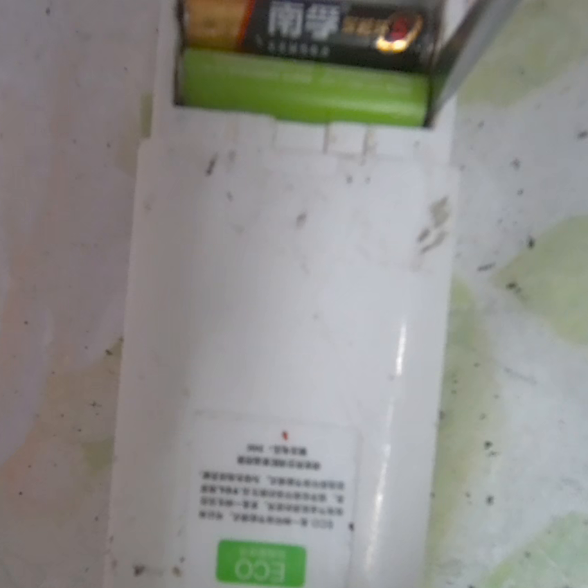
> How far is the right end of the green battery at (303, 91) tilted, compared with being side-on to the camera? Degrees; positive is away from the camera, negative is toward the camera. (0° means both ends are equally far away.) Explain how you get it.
Ends: right (428, 106); left (181, 77)
Axis, left to right (right, down, forward): [0.99, 0.12, 0.06]
Result: 2
